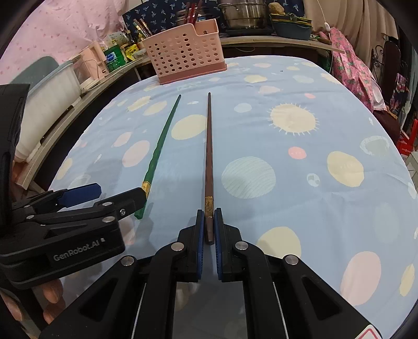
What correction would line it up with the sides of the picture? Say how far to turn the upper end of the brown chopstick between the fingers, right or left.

0°.

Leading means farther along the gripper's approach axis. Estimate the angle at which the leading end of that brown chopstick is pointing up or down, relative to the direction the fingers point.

37° up.

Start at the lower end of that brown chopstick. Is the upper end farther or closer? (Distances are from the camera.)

Farther.

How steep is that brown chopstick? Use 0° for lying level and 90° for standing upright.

1°.

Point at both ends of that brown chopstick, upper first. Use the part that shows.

x=209, y=92 and x=209, y=244

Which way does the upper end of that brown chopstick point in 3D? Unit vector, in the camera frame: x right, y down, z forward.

(0.00, -0.77, 0.64)

